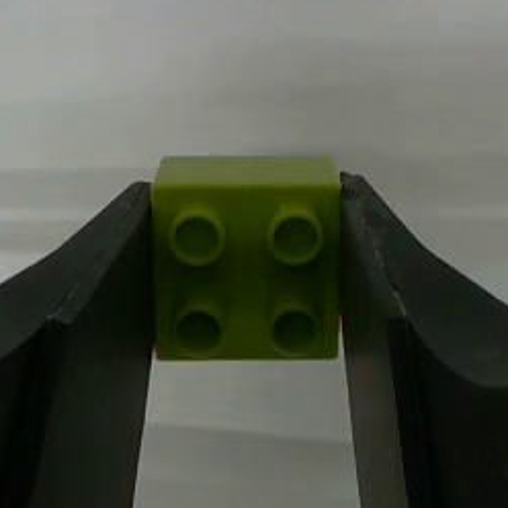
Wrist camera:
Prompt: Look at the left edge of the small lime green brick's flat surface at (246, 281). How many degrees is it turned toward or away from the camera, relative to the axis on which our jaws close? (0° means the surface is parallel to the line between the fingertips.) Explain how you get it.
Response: Normal (right, down, forward): [-0.03, 0.32, -0.95]
Line between the fingertips: [1.00, -0.01, -0.04]
Result: 0 degrees

